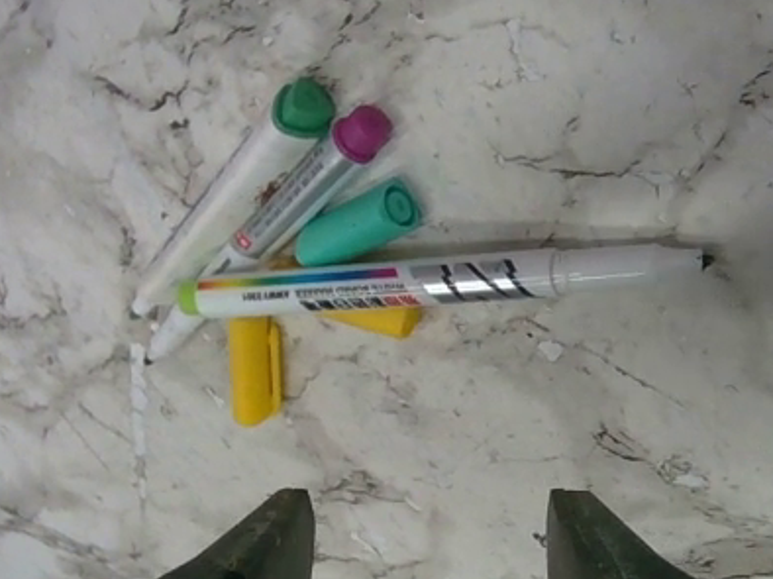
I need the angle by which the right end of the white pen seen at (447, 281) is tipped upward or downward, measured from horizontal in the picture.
Upward by 5 degrees
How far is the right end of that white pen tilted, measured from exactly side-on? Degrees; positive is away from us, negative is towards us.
-27
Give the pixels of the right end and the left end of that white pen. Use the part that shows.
(713, 260) and (179, 303)
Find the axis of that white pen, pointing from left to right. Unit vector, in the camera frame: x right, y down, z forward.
x=0.88, y=-0.08, z=-0.47
